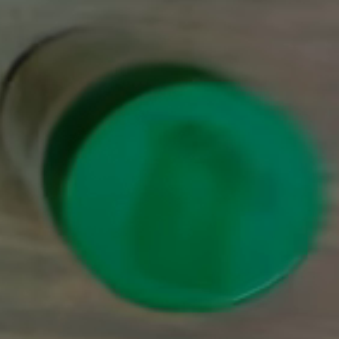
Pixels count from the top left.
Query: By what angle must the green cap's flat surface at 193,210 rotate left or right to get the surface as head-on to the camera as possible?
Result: Turn it 17 degrees left.
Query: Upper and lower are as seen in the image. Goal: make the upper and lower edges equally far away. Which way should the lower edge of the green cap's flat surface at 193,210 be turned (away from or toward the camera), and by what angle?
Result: Turn it 13 degrees toward the camera.
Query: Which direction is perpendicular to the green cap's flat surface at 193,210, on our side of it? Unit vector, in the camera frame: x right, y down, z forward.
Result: x=0.27, y=0.17, z=-0.95
